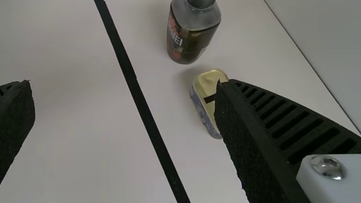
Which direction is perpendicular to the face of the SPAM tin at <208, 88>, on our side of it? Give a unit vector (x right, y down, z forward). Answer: [0.13, -0.26, -0.96]
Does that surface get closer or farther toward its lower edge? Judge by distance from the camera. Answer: Closer.
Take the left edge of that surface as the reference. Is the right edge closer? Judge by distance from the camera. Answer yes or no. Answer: No.
